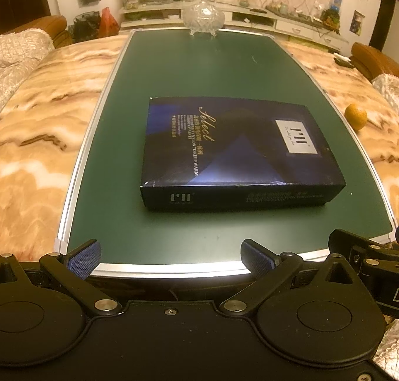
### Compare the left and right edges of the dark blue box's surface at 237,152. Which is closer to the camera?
The left edge.

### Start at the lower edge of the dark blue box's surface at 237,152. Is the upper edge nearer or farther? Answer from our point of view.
Farther.

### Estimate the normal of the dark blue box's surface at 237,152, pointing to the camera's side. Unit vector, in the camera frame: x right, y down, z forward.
(0.09, -0.51, -0.86)

